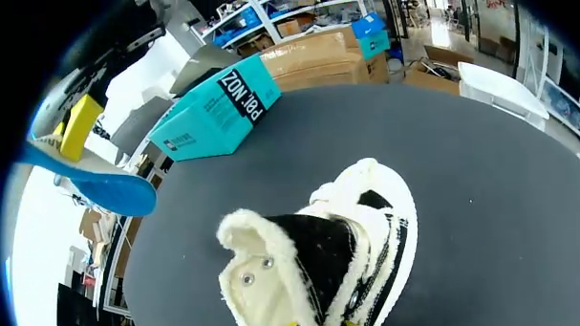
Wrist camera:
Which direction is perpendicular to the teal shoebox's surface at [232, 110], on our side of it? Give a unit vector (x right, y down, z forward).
x=0.79, y=0.07, z=-0.61
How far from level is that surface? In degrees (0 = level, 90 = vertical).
89 degrees
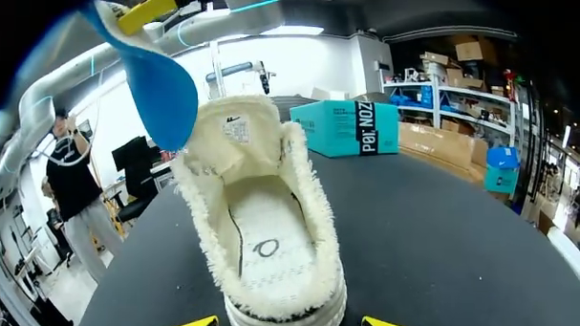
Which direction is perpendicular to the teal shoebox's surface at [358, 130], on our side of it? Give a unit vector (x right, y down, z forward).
x=0.23, y=0.21, z=-0.95
